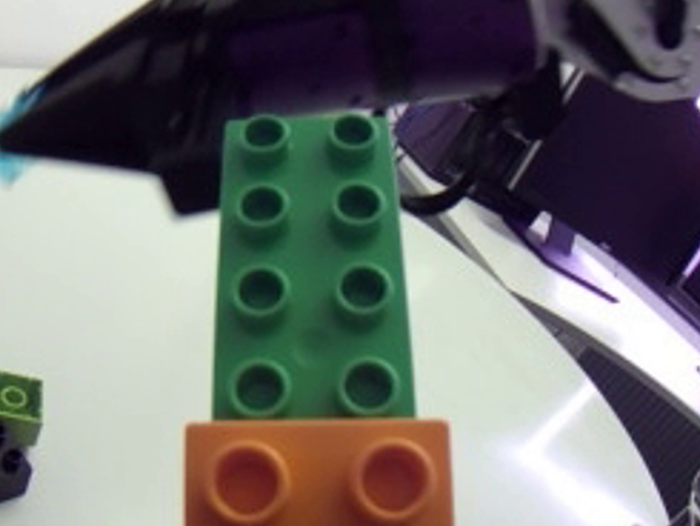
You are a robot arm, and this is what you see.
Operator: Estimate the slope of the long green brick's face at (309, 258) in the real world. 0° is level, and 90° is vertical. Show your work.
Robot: Normal (right, down, forward): x=0.08, y=-0.41, z=-0.91
Up: x=0.51, y=-0.79, z=-0.33
Result: 48 deg.
